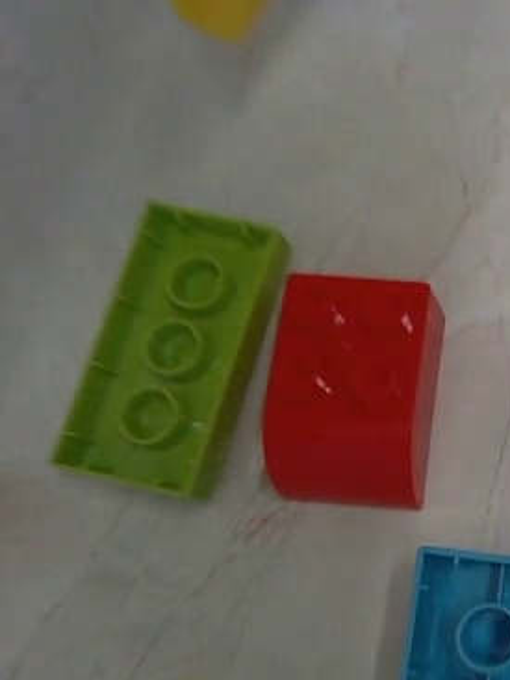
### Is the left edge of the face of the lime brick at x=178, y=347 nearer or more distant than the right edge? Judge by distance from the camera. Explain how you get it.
Normal (right, down, forward): (-0.36, -0.33, -0.87)
Result: More distant.

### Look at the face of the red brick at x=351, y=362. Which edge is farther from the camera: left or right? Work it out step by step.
Normal (right, down, forward): (-0.39, -0.30, -0.87)
Result: The left edge.

